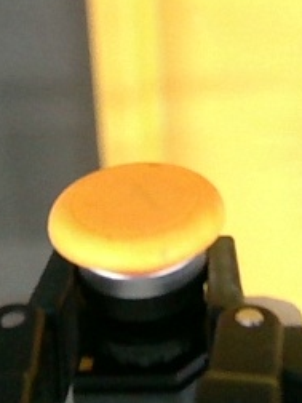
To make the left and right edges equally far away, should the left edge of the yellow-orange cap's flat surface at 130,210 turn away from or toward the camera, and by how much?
Turn it toward the camera by 2 degrees.
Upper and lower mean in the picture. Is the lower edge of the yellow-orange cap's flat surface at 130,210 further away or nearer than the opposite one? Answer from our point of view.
Nearer.
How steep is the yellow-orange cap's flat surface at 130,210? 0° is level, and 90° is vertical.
90 degrees.
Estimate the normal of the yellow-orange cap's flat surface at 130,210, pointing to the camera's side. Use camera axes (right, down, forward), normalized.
x=-0.01, y=-0.83, z=-0.56
